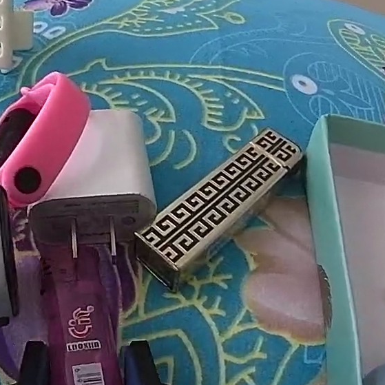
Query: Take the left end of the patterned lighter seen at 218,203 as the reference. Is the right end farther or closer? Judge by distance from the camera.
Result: farther
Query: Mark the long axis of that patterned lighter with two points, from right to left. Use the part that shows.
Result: 291,137 and 144,267
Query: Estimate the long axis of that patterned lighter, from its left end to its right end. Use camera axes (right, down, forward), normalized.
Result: (0.64, -0.53, 0.55)
